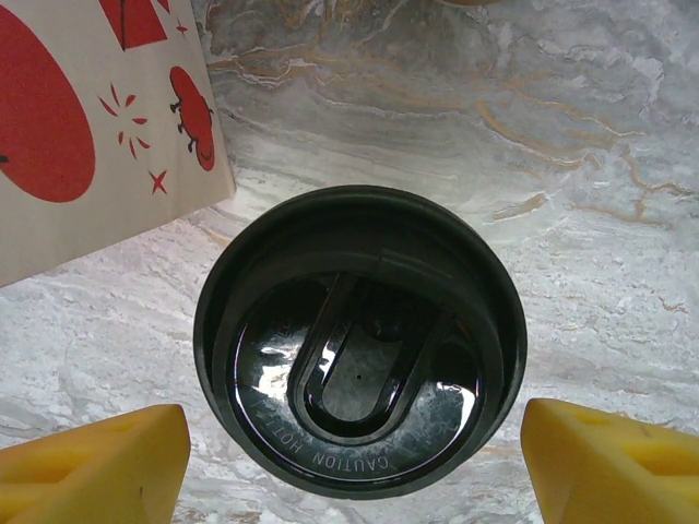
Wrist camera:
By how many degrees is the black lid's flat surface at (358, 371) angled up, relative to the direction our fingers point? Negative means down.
6

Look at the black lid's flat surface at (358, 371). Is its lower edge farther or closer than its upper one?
Farther.

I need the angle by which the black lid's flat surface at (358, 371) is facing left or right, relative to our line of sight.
0°.

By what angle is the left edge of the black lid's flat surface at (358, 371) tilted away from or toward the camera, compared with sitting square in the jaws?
Away by 1°.

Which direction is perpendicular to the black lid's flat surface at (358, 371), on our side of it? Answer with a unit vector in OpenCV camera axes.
[-0.03, 0.33, -0.94]

